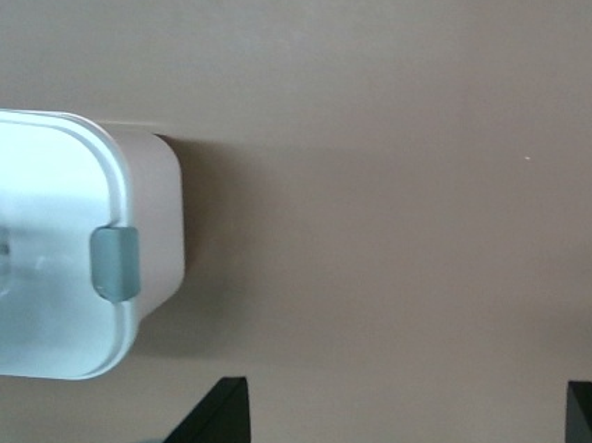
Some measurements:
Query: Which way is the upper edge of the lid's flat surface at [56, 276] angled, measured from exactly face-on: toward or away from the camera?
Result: Toward.
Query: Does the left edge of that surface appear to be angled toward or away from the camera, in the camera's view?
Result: Away.
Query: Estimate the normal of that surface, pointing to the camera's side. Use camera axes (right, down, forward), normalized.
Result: (-0.32, 0.21, -0.93)
